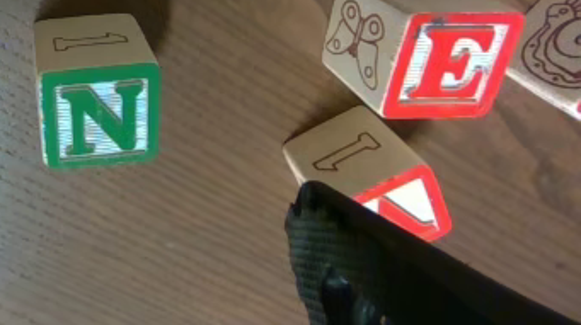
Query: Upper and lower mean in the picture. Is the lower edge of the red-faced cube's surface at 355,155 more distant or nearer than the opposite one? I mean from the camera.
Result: Nearer.
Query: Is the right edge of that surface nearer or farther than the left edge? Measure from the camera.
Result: Nearer.
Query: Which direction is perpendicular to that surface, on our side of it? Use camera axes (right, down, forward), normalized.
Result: [-0.29, -0.63, -0.72]
